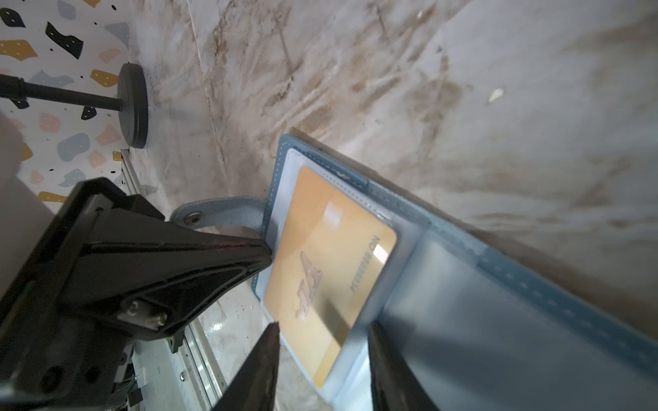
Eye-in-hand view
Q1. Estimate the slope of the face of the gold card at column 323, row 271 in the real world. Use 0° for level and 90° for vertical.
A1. 1 degree.

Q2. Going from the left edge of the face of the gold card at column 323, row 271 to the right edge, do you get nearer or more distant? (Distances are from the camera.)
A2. Nearer.

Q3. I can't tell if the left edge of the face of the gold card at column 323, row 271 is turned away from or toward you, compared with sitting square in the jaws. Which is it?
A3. Away.

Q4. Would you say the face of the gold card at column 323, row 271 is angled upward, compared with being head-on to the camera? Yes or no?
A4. No.

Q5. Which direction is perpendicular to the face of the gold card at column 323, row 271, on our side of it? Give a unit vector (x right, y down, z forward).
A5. (-0.66, 0.08, -0.75)

